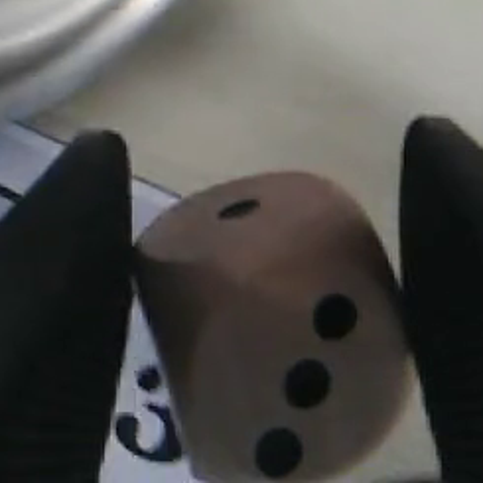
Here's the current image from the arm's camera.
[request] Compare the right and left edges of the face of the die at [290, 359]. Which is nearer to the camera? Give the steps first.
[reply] Normal (right, down, forward): [0.31, 0.28, -0.91]
Result: left
